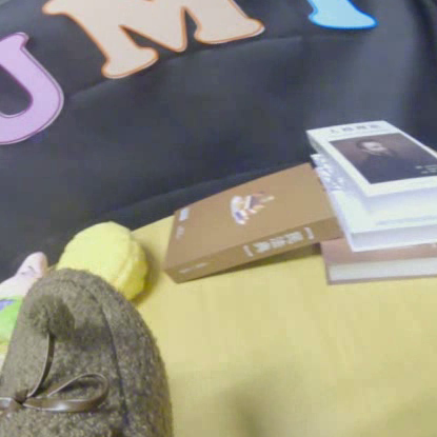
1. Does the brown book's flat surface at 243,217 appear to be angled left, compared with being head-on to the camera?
yes
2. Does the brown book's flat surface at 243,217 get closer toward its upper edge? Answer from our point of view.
no
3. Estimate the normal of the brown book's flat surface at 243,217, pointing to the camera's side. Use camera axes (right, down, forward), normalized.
x=-0.47, y=-0.72, z=-0.52
